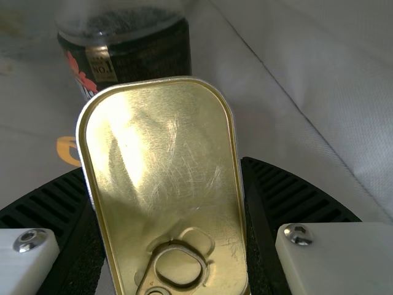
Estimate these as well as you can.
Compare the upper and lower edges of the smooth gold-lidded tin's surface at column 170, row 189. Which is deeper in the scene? The lower edge
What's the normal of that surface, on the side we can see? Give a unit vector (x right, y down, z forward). (0.13, 0.08, -0.99)
